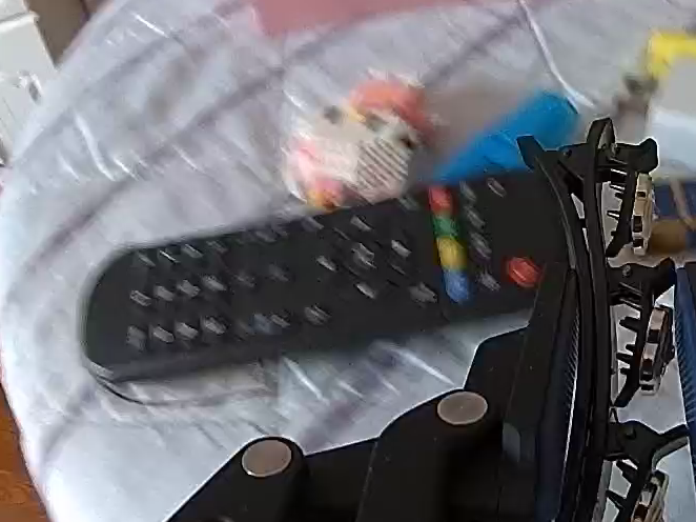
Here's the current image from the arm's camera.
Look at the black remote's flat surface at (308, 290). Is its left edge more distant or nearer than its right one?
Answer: more distant
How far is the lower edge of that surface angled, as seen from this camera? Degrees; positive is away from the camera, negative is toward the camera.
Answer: -25
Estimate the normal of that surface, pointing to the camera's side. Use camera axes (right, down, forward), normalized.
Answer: (-0.29, -0.43, -0.85)
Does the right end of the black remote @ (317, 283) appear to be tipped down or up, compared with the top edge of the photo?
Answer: up
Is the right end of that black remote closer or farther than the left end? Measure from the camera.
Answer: closer
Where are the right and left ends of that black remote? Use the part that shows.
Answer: (561, 228) and (77, 324)
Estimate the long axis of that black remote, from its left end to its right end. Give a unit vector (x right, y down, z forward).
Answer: (0.95, -0.21, -0.22)
